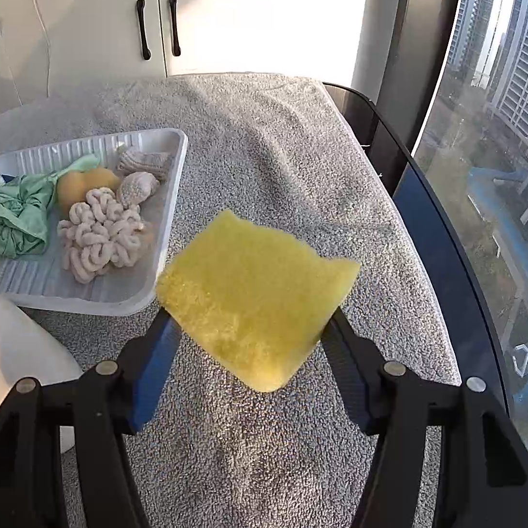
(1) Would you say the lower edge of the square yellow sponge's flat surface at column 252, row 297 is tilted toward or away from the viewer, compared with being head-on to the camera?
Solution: Toward
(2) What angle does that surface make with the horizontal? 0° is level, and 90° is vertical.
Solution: 11 degrees
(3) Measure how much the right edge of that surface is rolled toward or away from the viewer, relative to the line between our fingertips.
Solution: 7 degrees toward
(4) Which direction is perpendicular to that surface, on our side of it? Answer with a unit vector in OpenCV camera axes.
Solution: [-0.07, -0.43, -0.90]
